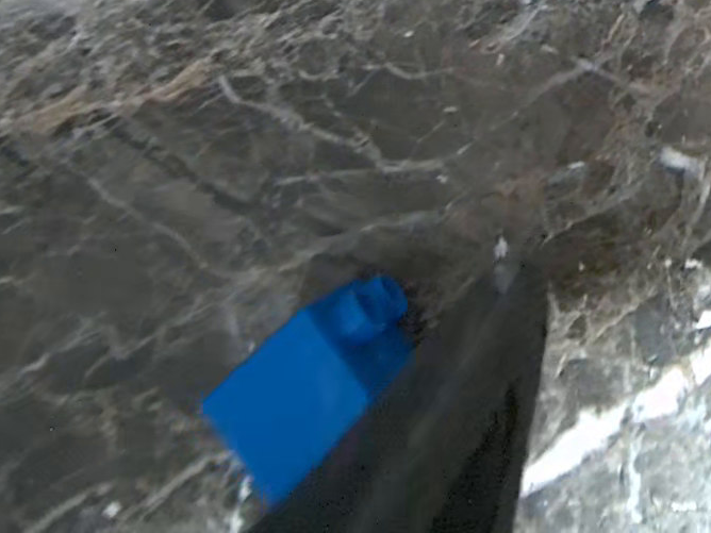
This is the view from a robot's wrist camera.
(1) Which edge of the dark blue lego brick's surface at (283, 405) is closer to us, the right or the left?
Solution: The right edge
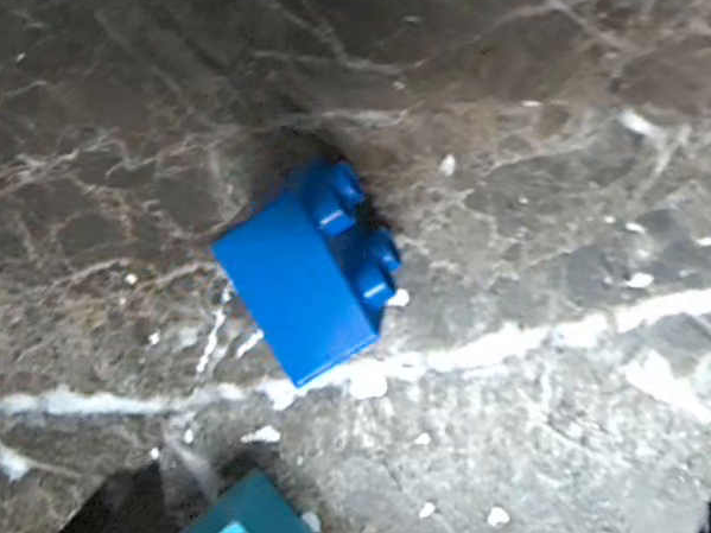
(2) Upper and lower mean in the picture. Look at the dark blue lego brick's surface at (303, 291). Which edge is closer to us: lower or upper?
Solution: The upper edge
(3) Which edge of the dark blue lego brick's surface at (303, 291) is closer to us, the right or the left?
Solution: The right edge
